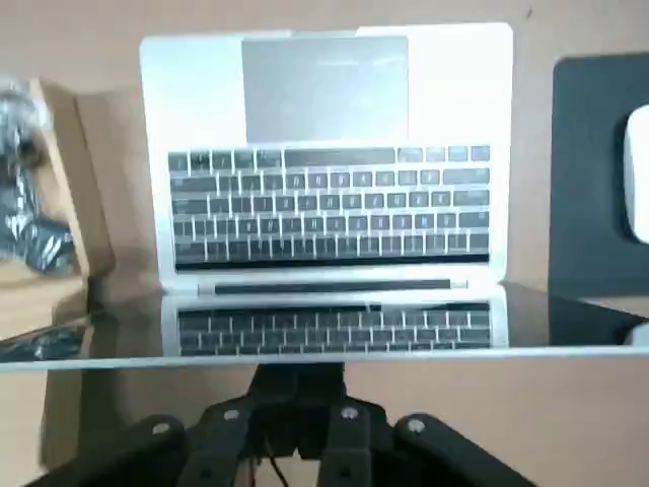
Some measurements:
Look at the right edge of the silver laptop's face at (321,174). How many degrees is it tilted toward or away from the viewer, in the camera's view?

2° toward.

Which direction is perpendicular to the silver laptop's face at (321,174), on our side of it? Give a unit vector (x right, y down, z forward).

(-0.02, 0.13, -0.99)

